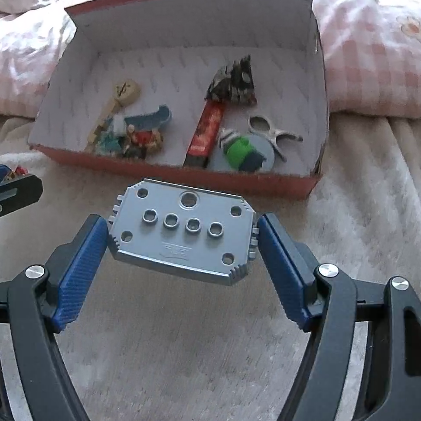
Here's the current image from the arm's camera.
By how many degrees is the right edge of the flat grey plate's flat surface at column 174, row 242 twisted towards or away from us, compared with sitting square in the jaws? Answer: towards by 2°
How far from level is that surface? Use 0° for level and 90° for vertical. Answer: 11°
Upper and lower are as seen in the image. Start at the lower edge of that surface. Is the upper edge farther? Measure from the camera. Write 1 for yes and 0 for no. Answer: 1
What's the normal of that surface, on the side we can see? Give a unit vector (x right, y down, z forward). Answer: [0.05, -0.44, -0.90]
